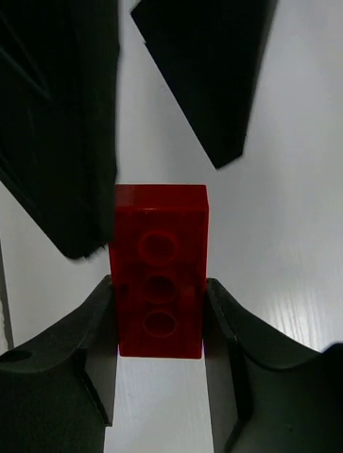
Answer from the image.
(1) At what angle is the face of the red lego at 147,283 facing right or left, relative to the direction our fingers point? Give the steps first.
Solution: Normal (right, down, forward): [-0.04, 0.47, -0.88]
Fingers: [-0.02, -0.75, 0.67]
Result: 3 degrees left
